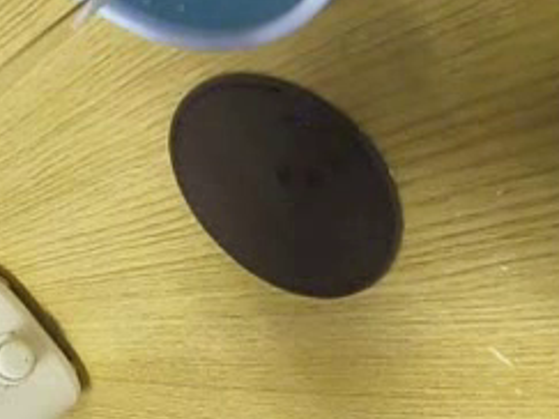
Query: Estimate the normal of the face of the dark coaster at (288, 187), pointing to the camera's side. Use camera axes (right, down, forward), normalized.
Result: x=-0.49, y=0.52, z=-0.70
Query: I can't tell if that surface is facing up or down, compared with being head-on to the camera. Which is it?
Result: Down
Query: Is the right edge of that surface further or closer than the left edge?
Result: Closer
